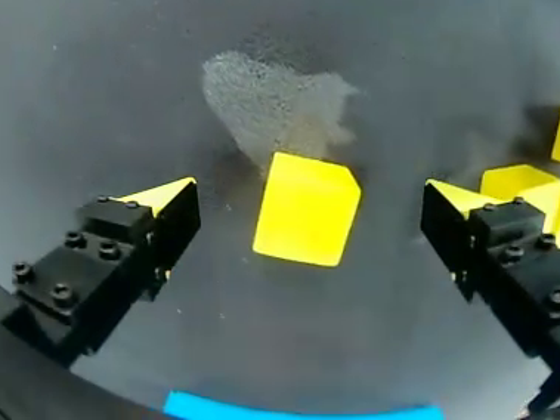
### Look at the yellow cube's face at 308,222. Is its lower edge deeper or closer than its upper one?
deeper

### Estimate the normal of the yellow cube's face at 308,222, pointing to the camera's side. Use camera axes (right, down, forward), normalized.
(-0.02, 0.35, -0.94)

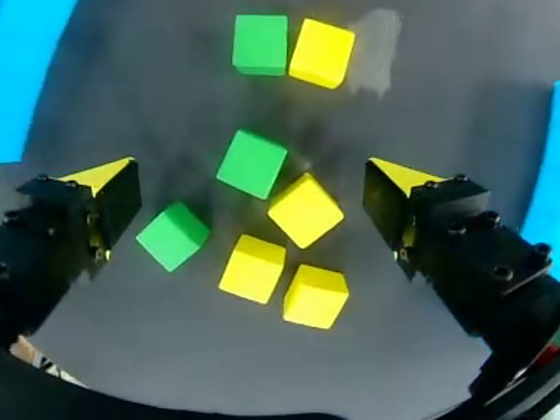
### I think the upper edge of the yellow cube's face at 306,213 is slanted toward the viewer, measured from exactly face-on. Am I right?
yes

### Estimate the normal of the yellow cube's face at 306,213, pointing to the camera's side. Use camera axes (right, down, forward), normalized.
(-0.12, 0.29, -0.95)

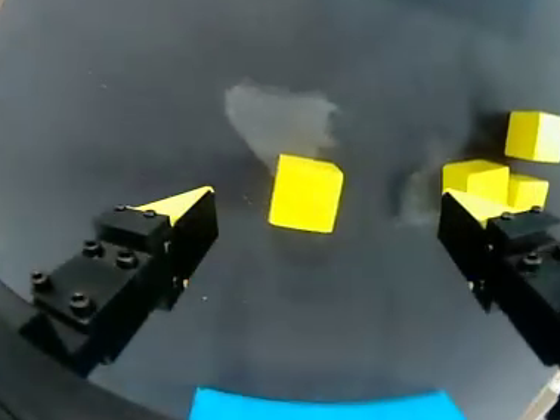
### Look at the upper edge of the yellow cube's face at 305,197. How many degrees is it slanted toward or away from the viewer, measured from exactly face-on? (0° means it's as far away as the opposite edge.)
toward the viewer by 12 deg

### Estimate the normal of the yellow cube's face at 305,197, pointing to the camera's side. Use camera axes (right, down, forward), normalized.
(0.03, 0.24, -0.97)

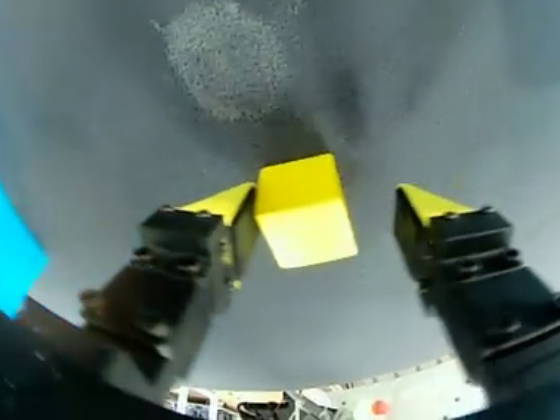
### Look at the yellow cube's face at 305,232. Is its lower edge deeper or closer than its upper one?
deeper

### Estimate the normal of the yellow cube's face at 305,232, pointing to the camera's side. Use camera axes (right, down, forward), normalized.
(-0.07, 0.62, -0.78)

